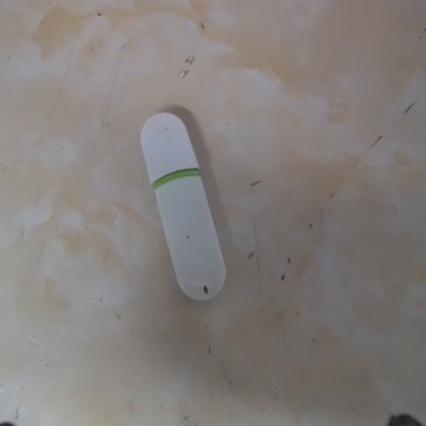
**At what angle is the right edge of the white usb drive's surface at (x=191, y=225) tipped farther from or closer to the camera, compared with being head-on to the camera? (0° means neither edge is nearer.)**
3° farther

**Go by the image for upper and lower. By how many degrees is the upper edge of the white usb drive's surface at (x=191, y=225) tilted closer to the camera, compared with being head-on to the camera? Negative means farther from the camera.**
1

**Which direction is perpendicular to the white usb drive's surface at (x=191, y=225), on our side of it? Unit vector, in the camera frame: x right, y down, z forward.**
(0.10, 0.00, -0.99)

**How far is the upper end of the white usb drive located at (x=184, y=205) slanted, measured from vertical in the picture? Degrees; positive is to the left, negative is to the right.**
15

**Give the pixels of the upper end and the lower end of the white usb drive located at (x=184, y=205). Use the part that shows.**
(x=159, y=112) and (x=209, y=299)

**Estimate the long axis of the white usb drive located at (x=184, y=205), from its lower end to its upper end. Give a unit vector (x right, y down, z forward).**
(-0.27, -0.96, -0.01)

